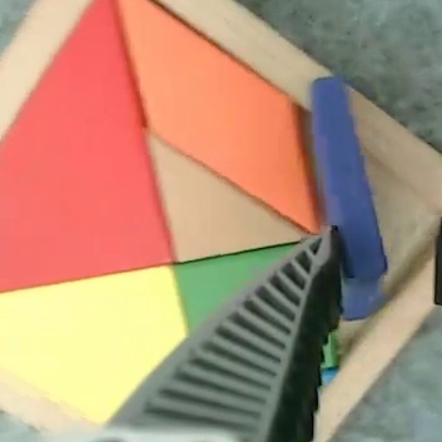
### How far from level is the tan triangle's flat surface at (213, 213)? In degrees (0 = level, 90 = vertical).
3°

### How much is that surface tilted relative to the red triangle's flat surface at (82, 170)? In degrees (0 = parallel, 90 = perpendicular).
2°

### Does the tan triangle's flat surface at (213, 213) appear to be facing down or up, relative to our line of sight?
down

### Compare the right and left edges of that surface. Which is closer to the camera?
right

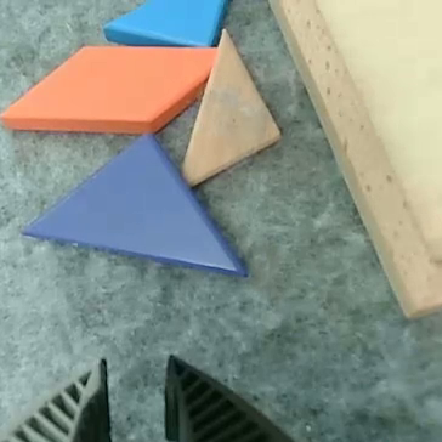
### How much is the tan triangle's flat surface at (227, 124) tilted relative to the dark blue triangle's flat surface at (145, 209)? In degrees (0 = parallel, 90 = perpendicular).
11°

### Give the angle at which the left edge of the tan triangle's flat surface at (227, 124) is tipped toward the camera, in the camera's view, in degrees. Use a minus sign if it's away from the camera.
5

